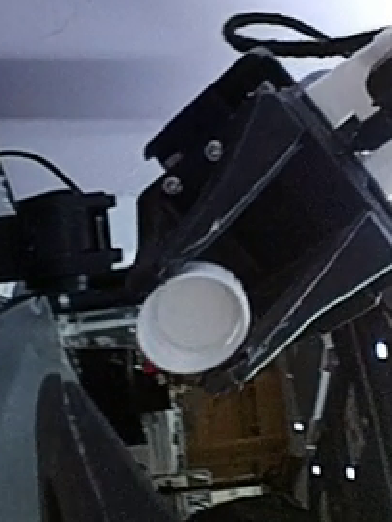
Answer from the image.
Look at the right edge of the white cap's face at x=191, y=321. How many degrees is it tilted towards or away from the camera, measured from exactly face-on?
5° away.
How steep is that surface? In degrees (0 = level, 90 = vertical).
85°.
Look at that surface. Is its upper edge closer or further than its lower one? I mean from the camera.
Closer.
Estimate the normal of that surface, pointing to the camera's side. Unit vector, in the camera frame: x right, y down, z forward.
x=0.10, y=0.16, z=-0.98
